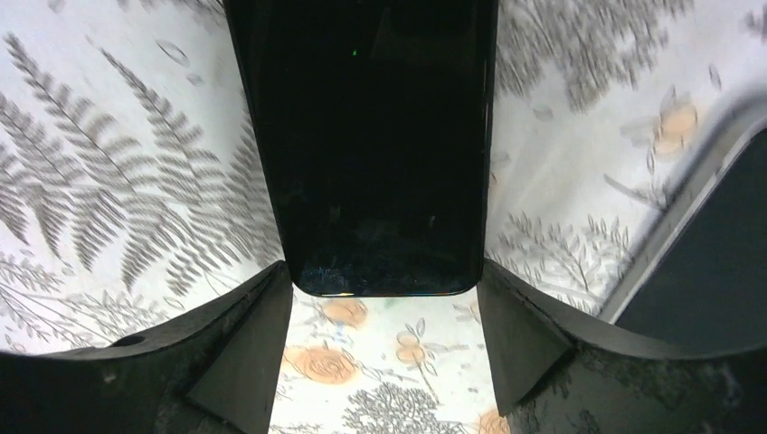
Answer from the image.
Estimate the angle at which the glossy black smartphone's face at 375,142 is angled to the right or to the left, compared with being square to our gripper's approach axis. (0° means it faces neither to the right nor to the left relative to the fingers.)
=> Left by 3 degrees.
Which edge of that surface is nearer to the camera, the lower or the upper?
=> Upper.
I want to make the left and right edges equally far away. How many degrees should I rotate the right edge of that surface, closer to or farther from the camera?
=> Turn it farther from the camera by 5 degrees.
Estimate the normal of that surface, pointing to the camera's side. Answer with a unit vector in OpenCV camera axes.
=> x=-0.06, y=0.45, z=-0.89
